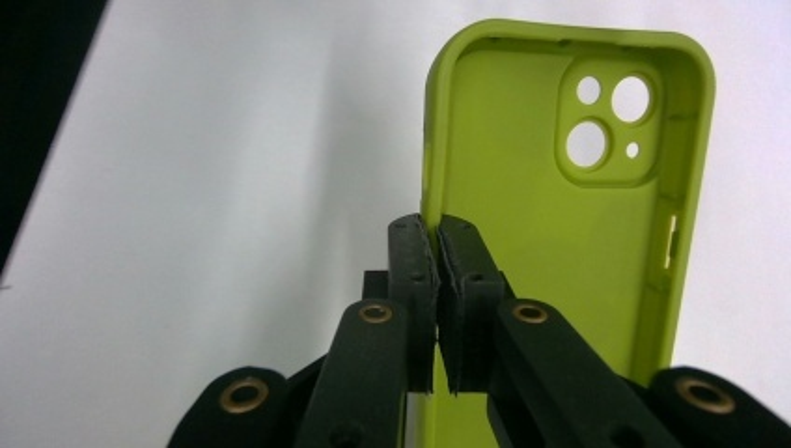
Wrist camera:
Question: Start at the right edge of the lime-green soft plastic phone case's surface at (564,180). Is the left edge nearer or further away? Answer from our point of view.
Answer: Nearer

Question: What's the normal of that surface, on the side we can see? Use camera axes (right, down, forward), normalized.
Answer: (0.12, 0.17, -0.98)

